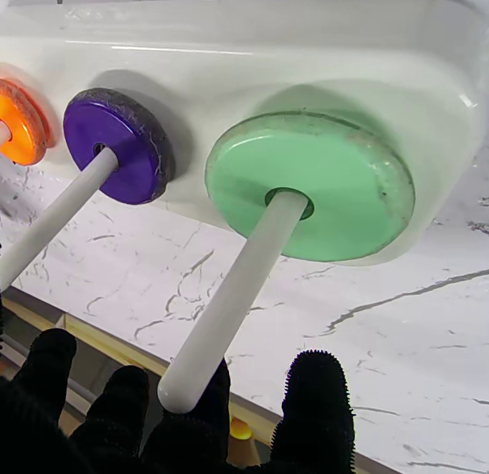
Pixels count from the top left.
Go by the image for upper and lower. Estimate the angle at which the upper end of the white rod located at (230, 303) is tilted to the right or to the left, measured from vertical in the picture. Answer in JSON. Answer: {"direction": "right", "degrees": 30}
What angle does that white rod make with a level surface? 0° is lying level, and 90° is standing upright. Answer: 87 deg
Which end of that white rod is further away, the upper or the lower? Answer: the upper end
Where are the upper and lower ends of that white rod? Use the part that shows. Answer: (294, 192) and (168, 410)
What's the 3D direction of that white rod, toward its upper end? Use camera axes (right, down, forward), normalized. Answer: [0.41, -0.72, 0.56]
